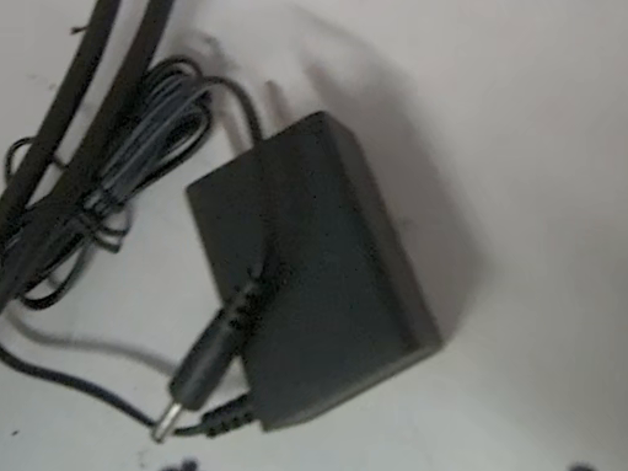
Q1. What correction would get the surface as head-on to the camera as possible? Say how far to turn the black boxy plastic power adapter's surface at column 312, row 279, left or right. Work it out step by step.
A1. Normal (right, down, forward): (-0.34, -0.11, -0.93)
Result: turn it right by 20°

